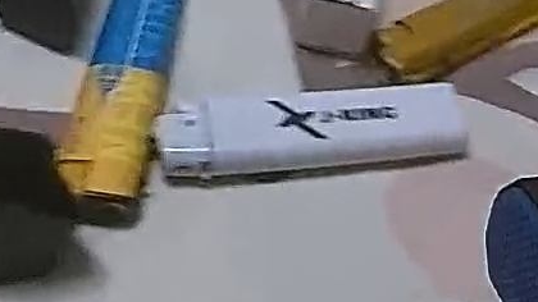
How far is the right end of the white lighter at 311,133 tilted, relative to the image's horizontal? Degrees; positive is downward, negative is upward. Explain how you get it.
Ends: right 465,112; left 157,148
Result: -7

